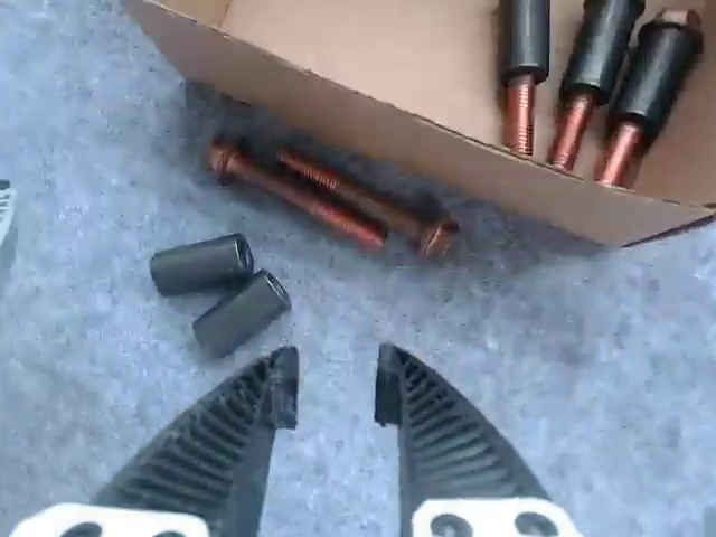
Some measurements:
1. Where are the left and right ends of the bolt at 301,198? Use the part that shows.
209,151 and 386,242
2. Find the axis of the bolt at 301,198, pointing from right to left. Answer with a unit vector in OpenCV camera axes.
(-0.86, -0.46, 0.21)
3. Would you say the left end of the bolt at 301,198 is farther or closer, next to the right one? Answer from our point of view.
farther
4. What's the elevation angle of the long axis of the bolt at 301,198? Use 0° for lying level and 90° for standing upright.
1°
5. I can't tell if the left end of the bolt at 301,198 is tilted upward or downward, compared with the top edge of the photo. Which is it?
upward
